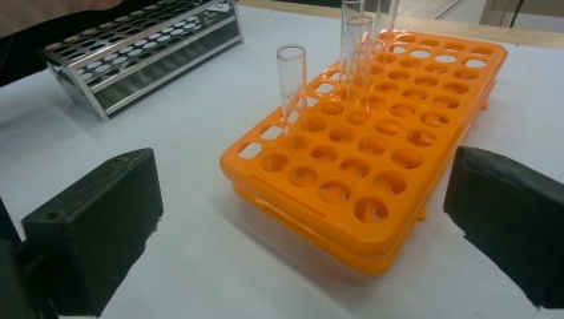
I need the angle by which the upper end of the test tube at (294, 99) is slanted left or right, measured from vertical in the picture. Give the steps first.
Ends: upper (291, 44); lower (298, 150)
Result: 4 degrees left
